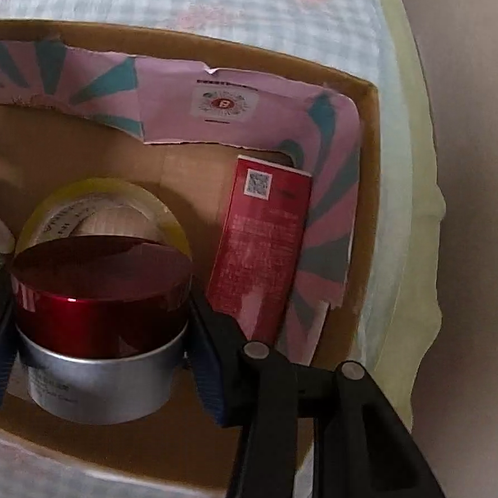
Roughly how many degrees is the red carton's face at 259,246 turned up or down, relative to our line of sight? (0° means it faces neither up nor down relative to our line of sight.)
0°
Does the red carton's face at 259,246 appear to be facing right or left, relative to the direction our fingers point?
left
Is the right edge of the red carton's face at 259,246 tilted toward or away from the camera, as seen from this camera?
away from the camera
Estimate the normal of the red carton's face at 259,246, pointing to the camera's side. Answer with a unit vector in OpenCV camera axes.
x=0.17, y=0.02, z=-0.99
